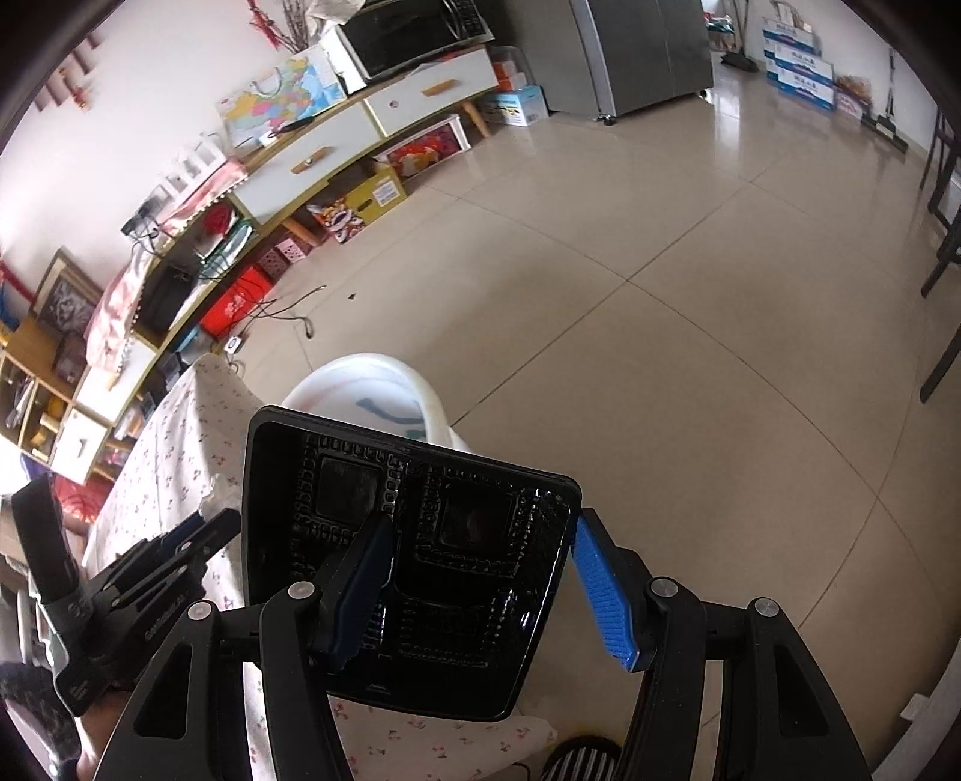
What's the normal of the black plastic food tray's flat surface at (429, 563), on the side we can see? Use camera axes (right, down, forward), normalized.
[0.07, -0.08, -0.99]
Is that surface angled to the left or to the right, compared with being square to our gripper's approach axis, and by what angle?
To the right by 5 deg
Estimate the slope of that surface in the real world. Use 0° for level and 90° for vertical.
34 deg
